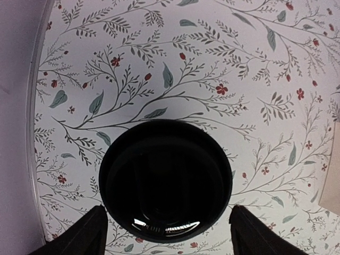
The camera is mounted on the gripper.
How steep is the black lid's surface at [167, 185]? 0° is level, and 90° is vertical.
3°.
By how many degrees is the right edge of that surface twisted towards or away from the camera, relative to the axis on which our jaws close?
1° away.
